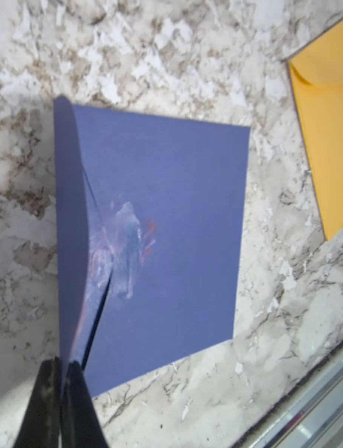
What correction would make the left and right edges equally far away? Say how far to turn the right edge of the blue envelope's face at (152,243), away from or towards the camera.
Turn it 43° towards the camera
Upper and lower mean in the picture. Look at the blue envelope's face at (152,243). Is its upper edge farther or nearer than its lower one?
Nearer
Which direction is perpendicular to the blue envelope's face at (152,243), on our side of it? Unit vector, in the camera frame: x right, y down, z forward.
x=0.72, y=0.10, z=-0.69
